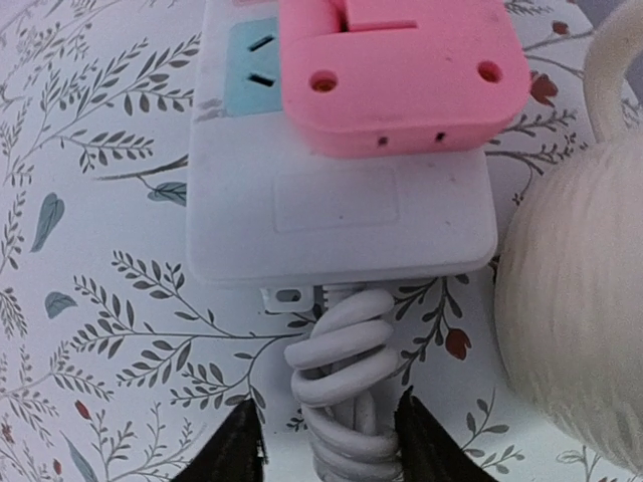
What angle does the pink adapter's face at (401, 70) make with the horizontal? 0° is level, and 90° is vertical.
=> 3°
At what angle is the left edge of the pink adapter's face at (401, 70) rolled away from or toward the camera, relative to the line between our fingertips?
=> 7° away
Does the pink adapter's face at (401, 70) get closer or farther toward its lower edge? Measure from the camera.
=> closer
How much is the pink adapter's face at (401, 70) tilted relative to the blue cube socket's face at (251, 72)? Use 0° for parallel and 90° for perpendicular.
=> 2°
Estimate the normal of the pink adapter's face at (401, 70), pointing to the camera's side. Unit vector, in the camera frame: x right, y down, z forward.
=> x=-0.14, y=-0.08, z=-0.99
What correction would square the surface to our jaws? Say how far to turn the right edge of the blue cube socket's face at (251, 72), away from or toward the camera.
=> turn it 7° away from the camera
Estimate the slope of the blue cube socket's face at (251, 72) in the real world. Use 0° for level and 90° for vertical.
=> 1°
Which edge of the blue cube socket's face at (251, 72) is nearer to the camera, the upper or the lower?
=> lower
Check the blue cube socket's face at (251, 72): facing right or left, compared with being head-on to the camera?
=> left
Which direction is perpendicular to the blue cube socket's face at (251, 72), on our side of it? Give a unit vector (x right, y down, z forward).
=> x=-0.13, y=-0.11, z=-0.98
